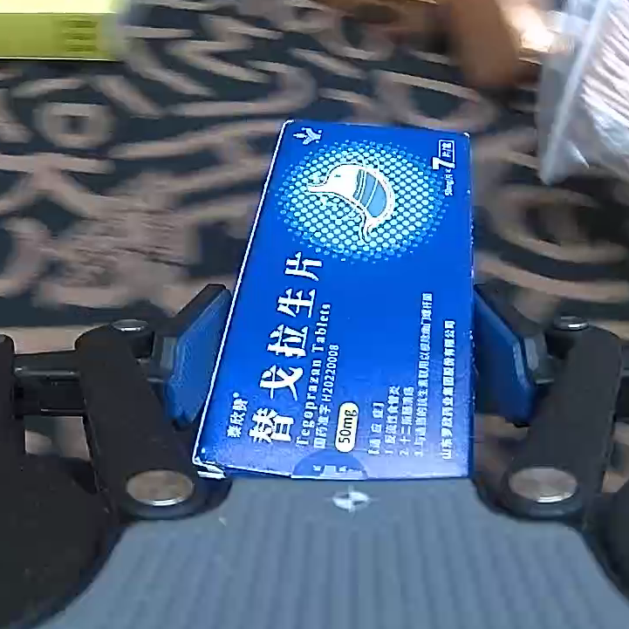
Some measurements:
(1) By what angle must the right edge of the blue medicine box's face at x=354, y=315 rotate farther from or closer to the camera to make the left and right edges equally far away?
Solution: 0 deg
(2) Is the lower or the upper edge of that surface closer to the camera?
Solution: Lower
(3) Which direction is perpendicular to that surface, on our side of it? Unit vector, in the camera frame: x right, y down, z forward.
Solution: [-0.04, -0.54, -0.84]
